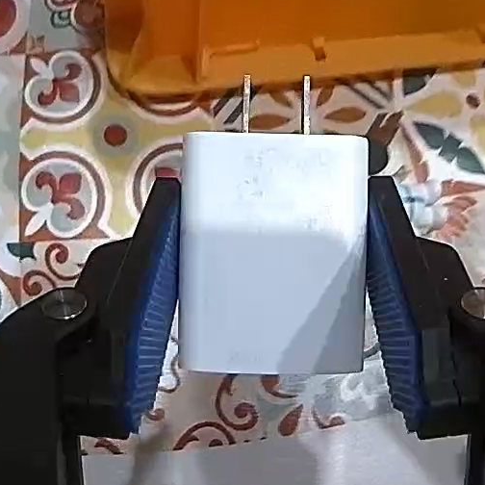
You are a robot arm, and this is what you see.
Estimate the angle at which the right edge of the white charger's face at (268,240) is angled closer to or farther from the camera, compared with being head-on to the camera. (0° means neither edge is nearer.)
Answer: farther from the camera by 2°
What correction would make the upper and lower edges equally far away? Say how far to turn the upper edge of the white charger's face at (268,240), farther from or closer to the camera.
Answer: turn it closer to the camera by 3°
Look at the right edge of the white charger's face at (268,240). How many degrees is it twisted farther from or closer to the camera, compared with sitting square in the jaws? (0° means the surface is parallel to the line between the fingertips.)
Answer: farther from the camera by 2°
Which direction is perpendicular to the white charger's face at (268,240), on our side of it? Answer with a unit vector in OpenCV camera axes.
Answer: [0.00, -0.04, -1.00]
